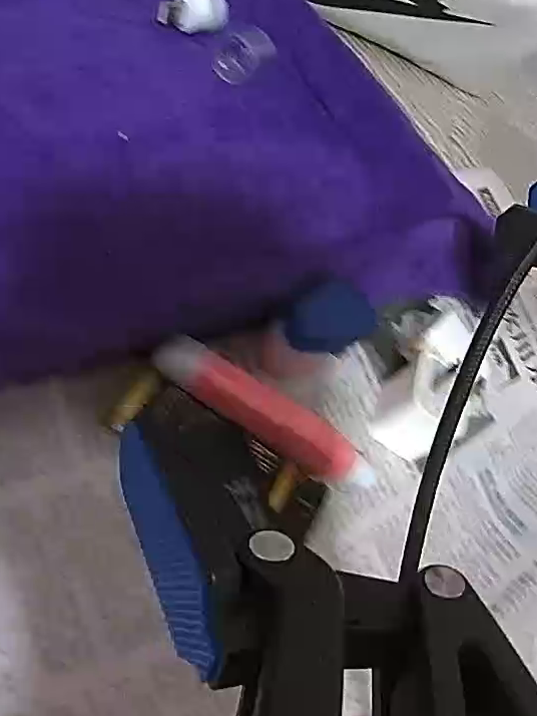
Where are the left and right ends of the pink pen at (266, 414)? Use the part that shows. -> (161, 342) and (368, 486)
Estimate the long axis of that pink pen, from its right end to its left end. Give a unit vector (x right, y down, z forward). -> [-0.79, -0.54, -0.27]
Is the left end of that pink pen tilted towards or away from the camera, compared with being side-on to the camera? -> towards
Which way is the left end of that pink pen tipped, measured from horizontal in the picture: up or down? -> up
